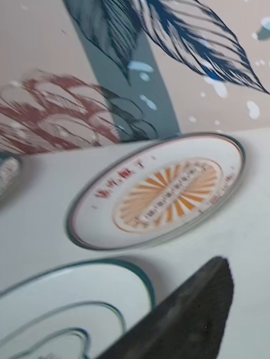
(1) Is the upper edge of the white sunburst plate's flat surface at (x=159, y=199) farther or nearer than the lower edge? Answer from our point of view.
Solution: Farther
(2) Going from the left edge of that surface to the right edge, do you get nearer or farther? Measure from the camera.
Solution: Nearer
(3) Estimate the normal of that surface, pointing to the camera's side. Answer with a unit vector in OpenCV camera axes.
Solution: [-0.38, -0.74, -0.55]
